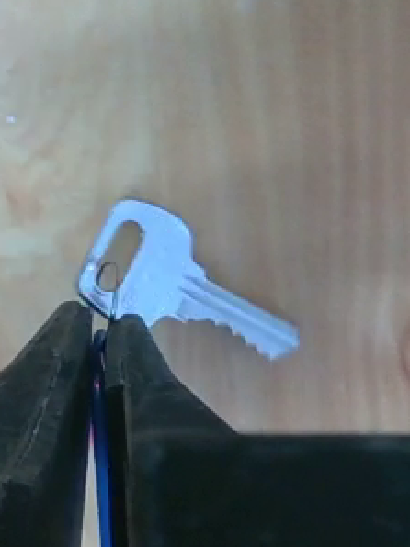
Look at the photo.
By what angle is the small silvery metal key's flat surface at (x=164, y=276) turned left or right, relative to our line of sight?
right by 4°
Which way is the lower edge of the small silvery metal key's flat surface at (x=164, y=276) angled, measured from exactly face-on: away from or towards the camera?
away from the camera
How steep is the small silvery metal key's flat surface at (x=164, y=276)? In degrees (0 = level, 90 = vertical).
0°
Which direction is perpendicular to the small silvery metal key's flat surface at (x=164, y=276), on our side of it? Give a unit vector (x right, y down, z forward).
(0.11, 0.49, -0.87)
